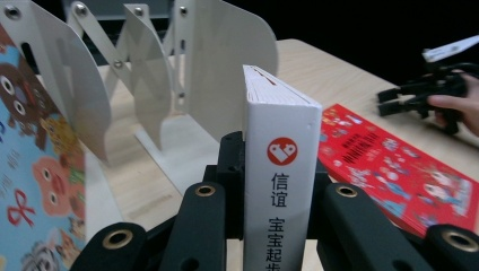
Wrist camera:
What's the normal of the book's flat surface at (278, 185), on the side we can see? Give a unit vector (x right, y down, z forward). [0.00, 0.31, -0.95]
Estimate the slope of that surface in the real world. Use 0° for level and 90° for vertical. 70°
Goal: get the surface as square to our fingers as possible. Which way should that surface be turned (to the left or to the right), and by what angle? 0°
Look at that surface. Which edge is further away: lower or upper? the lower edge
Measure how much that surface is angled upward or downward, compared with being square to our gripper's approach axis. downward by 1°
